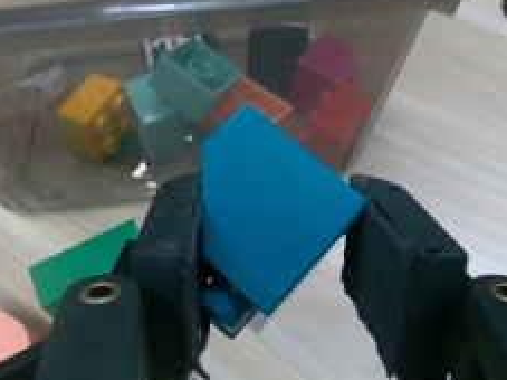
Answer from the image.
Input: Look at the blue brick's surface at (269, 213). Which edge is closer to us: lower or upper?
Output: The lower edge.
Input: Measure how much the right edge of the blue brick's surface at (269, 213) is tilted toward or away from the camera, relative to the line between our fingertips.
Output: Toward the camera by 9°.
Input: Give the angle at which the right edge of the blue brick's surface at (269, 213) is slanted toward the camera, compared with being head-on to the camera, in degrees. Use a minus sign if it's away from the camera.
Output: 5
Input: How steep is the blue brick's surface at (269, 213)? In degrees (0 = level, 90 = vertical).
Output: 23°.
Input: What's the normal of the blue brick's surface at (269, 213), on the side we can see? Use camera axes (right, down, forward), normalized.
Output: (-0.11, -0.19, -0.98)
